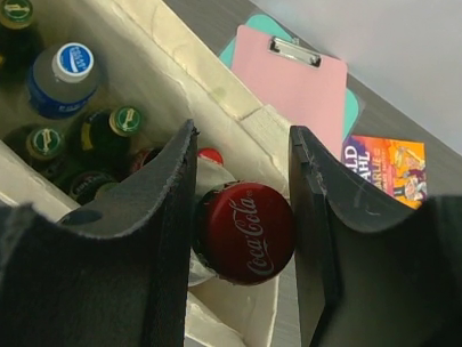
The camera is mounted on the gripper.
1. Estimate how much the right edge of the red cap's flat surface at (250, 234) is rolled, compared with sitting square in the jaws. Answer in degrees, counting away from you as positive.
8
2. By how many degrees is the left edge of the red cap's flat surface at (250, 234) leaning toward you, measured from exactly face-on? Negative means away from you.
7
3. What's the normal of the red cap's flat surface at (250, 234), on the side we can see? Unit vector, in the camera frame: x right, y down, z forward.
x=0.08, y=0.04, z=-1.00
